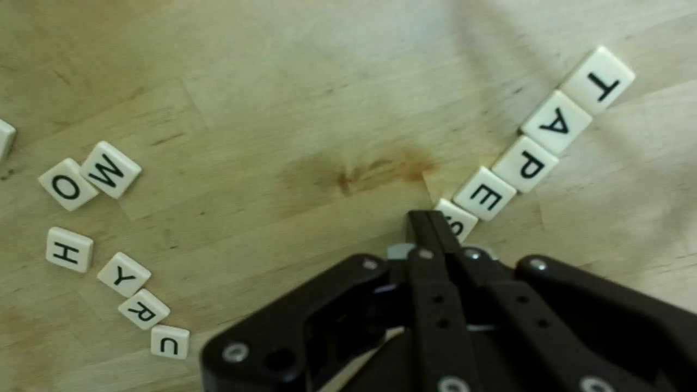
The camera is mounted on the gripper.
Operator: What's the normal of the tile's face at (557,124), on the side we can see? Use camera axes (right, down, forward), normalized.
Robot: [-0.07, 0.44, -0.89]
